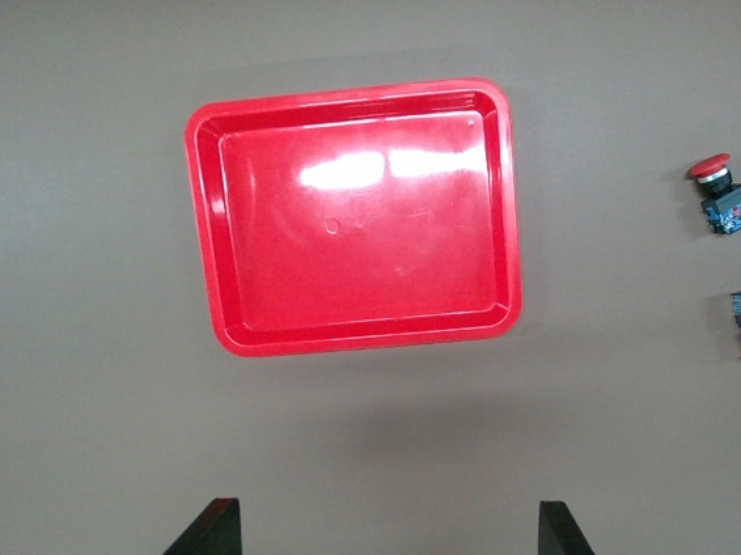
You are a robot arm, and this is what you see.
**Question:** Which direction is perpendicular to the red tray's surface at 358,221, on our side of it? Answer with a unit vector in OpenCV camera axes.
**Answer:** [-0.12, 0.08, -0.99]

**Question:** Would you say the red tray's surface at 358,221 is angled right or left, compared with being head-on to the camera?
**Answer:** left

